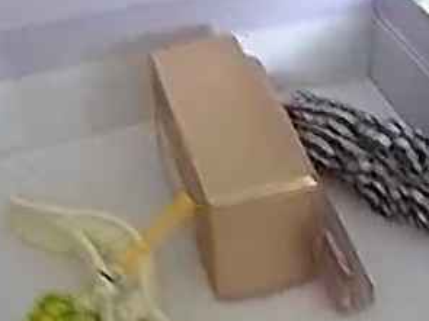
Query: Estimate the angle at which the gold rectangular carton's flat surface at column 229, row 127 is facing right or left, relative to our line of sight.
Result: left by 3 degrees
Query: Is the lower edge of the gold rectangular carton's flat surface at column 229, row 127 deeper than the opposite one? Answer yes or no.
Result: no
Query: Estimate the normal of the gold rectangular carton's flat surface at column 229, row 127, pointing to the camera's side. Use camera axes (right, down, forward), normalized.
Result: [-0.05, -0.78, -0.62]
